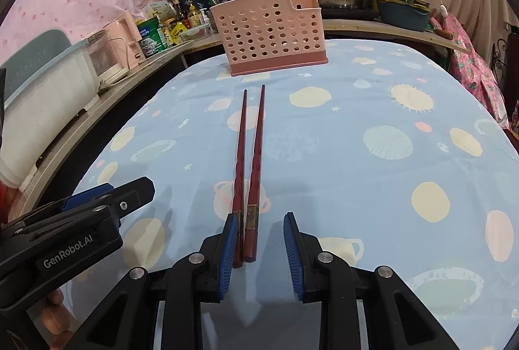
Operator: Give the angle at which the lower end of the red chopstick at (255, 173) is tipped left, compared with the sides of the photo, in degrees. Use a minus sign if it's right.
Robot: 5
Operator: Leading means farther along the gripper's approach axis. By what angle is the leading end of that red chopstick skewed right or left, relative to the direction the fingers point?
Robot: right by 3°
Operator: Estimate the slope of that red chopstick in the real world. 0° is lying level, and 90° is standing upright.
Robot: 0°
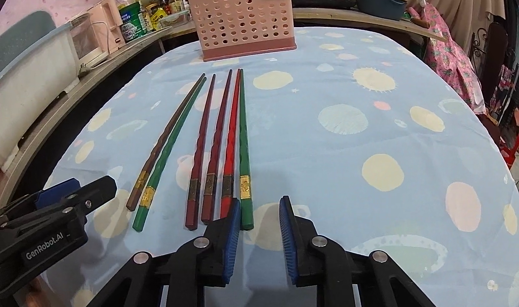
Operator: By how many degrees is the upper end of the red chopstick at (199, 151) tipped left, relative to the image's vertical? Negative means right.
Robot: -9
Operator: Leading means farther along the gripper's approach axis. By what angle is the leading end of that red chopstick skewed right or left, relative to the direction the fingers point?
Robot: left by 7°
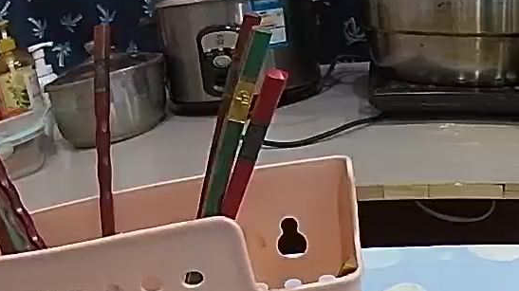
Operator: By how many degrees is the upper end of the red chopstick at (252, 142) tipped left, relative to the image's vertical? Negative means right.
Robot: -19
